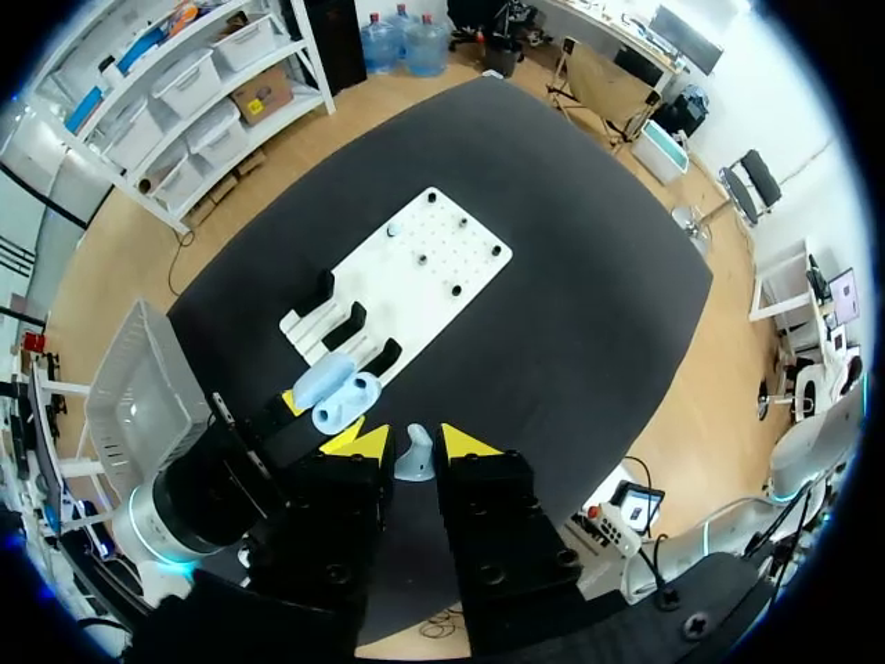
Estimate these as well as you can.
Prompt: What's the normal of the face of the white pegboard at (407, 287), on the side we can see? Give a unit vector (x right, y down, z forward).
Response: (0.06, -0.17, -0.98)

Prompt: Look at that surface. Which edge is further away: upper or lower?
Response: The upper edge.

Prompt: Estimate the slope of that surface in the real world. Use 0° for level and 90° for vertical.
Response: 0°.

